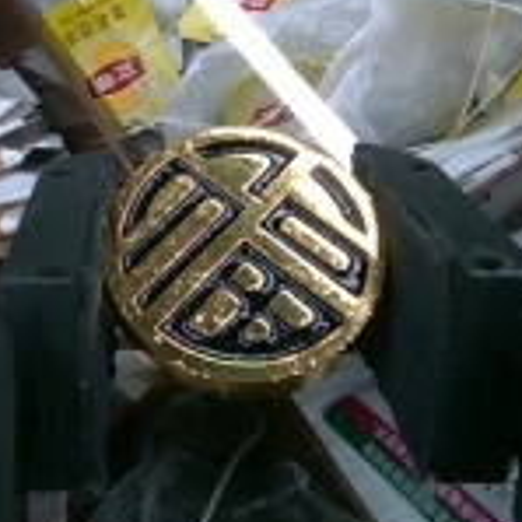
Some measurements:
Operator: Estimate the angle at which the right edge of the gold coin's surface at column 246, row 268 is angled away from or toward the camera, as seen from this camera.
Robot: 0°
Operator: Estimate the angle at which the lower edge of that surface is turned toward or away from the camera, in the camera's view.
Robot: 24° toward the camera
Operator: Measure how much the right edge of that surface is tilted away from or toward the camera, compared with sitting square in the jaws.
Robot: 5° toward the camera
